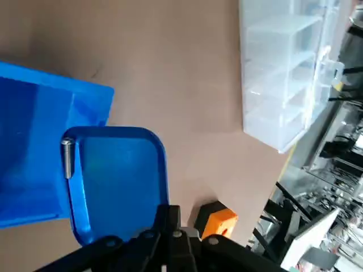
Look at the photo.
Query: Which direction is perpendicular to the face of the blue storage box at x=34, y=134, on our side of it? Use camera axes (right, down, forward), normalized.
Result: [0.61, 0.38, -0.69]
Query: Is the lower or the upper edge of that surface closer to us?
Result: Upper
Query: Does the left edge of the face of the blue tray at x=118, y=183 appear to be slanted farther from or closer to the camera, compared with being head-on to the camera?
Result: Farther
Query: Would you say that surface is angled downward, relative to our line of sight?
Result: Yes
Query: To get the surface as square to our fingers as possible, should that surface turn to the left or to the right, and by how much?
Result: Turn it right by 5 deg
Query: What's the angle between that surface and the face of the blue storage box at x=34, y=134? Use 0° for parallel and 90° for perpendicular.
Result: 47 deg
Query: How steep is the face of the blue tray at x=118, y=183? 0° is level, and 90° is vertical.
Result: 47 deg
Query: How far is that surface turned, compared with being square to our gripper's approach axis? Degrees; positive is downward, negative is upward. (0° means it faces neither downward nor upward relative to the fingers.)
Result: 4
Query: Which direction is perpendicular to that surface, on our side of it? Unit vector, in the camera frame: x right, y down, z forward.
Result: [-0.10, 0.17, -0.98]
